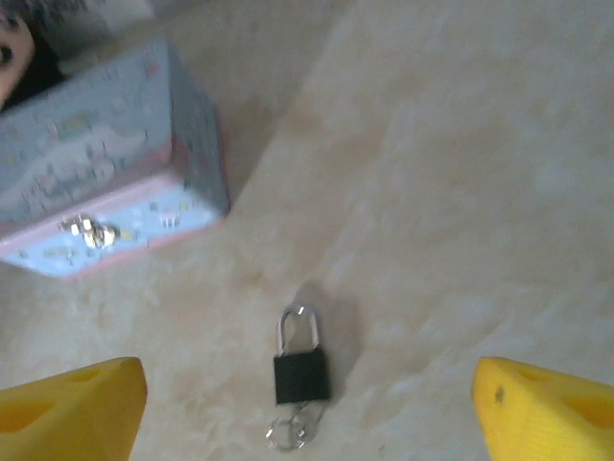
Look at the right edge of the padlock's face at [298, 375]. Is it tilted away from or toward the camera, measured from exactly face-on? Toward
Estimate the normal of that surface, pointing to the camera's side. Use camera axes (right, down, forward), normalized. (-0.26, -0.37, -0.89)
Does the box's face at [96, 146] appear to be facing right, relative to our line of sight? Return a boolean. False
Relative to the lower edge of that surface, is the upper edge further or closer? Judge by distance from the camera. Further
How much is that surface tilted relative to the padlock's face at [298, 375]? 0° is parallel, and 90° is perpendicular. 3°
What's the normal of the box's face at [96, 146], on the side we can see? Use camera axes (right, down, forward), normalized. (-0.32, -0.36, -0.88)
